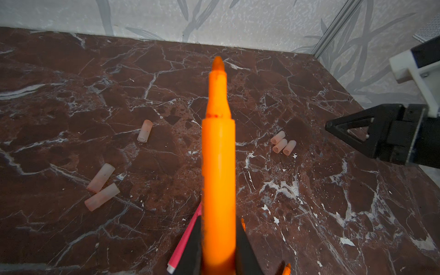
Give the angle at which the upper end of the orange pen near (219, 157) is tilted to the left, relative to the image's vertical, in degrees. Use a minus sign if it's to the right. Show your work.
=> Ends: upper (218, 56); lower (220, 274)
Result: 0
